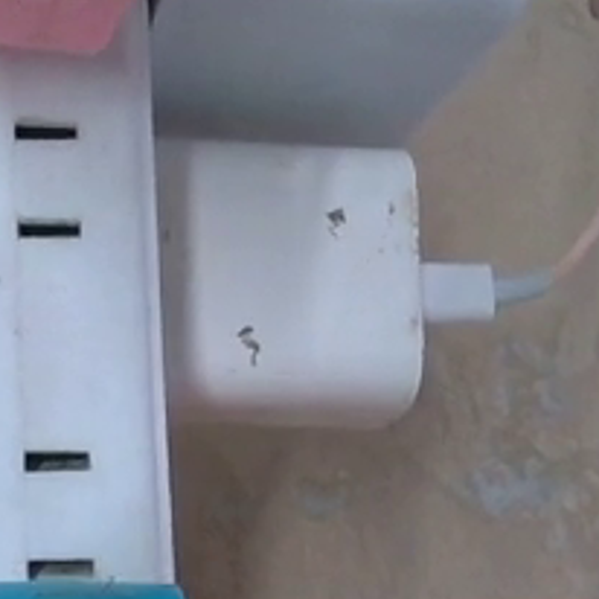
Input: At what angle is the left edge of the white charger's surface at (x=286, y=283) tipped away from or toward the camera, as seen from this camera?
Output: 22 degrees toward
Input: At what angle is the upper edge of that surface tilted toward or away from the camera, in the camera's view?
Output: 19 degrees away
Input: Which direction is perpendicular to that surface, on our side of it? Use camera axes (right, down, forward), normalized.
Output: (0.36, -0.29, -0.89)
